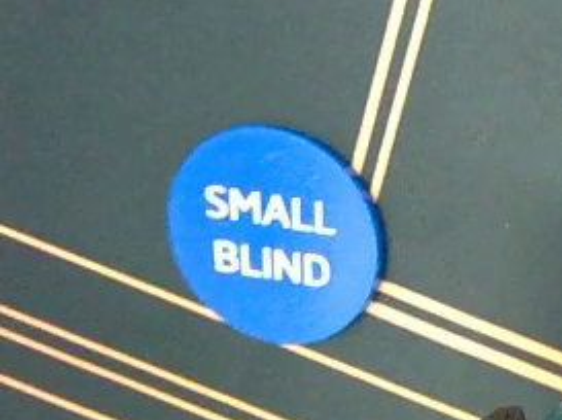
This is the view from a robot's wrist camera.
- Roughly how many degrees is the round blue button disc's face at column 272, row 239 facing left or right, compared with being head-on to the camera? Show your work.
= Normal (right, down, forward): (-0.49, 0.21, -0.85)
Result: left by 31 deg
